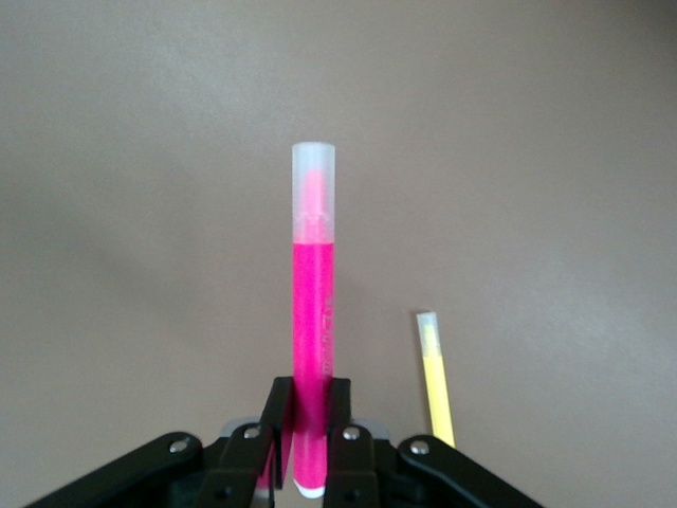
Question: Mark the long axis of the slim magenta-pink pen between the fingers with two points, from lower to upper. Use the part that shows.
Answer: (310, 498) and (314, 142)

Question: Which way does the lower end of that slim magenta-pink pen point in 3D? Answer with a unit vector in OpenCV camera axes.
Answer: x=-0.02, y=1.00, z=0.06

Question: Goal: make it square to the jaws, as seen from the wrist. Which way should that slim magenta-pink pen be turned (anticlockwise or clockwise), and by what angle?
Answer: turn it anticlockwise by 2 deg

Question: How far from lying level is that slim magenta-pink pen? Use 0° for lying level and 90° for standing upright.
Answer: 2 deg

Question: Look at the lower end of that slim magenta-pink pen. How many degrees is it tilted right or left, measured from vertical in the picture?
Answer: left by 1 deg

